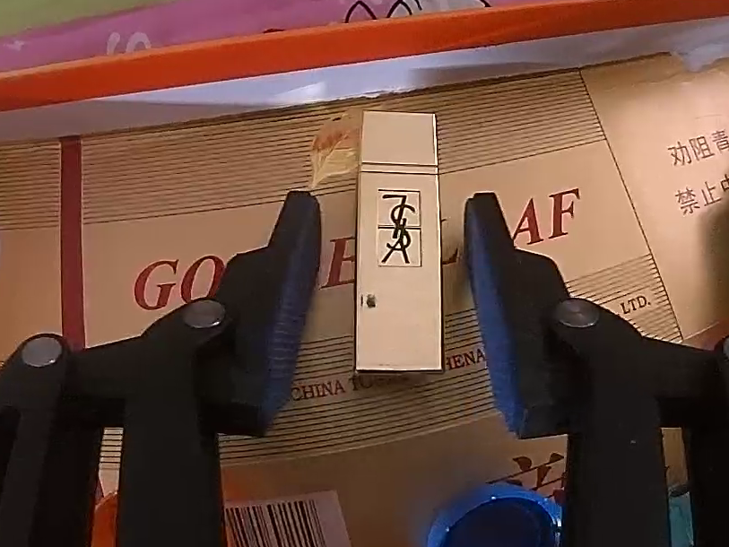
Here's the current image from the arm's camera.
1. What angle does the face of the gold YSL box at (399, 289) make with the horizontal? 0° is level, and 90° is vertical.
4 deg
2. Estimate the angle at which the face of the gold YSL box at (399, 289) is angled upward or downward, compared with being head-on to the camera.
7 deg upward
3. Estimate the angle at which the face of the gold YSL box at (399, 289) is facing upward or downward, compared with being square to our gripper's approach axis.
45 deg upward
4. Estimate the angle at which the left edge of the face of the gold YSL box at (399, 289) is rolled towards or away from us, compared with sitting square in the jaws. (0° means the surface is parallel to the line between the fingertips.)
2 deg towards us
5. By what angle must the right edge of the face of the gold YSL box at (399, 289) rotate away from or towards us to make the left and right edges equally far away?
turn it 3 deg towards us
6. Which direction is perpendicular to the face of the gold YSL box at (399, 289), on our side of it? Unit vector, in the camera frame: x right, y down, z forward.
x=0.00, y=-0.15, z=-0.99
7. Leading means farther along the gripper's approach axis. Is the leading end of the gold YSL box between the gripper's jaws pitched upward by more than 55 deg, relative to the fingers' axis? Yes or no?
no
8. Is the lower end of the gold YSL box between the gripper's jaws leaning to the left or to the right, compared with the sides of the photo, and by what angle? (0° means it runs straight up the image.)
1 deg to the right
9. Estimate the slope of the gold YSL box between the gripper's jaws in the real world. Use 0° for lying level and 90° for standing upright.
1 deg
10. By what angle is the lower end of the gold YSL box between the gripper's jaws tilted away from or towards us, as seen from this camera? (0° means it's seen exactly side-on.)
14 deg towards us
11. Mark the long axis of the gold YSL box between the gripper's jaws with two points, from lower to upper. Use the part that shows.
(402, 372) and (396, 111)
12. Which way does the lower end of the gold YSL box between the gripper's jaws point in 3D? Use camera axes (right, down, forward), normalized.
x=0.00, y=0.98, z=-0.17
